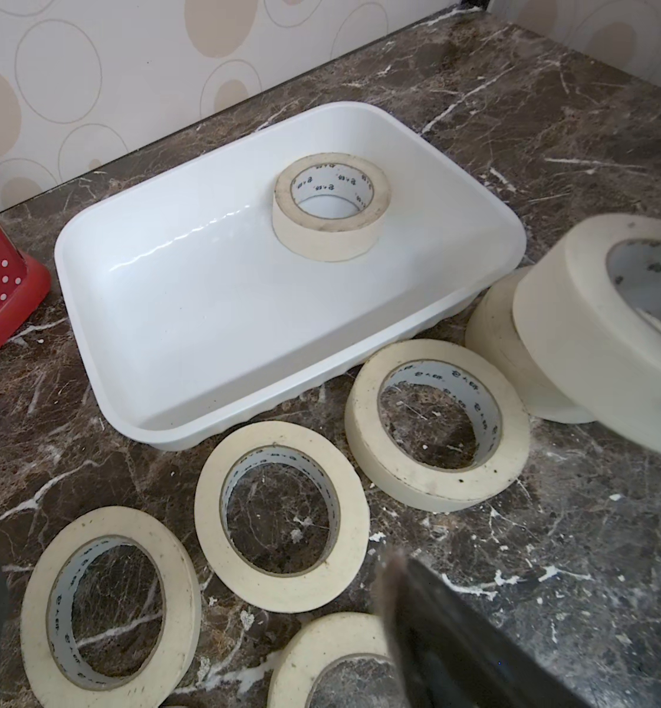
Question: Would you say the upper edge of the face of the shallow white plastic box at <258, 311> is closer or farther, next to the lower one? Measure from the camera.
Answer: Farther

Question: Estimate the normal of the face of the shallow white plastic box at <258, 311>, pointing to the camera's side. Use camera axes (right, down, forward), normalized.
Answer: x=0.14, y=-0.48, z=-0.86

